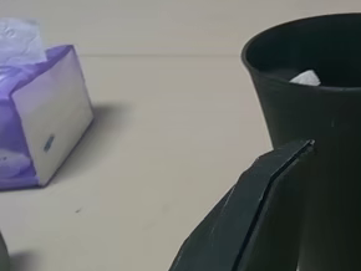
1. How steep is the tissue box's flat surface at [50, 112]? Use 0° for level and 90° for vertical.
90°.
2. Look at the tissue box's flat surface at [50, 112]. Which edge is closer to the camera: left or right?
The left edge.
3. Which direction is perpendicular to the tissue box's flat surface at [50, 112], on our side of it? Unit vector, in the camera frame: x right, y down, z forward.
x=0.97, y=-0.06, z=-0.24
